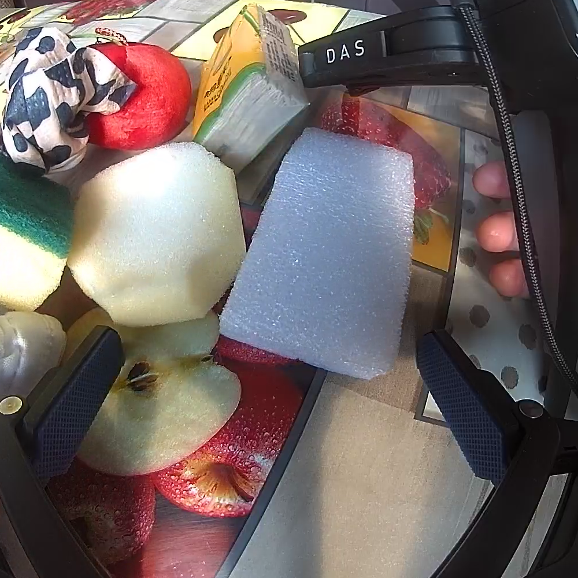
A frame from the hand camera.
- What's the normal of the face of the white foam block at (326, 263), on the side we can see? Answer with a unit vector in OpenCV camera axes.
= x=0.08, y=-0.40, z=-0.91
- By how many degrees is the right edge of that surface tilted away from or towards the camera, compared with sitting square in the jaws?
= 1° away.
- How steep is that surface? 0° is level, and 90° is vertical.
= 3°.
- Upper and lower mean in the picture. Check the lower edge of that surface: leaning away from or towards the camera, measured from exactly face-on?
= Towards.
